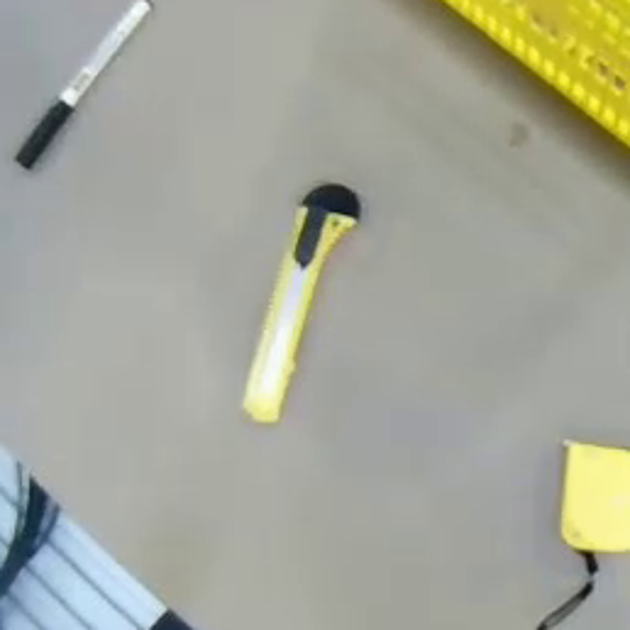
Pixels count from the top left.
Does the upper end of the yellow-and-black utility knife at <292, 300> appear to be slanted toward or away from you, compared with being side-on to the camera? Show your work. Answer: Ends: upper <334, 182>; lower <256, 420>
Axis, lower to upper (right, down, forward): [0.31, -0.94, 0.15]
Result: away
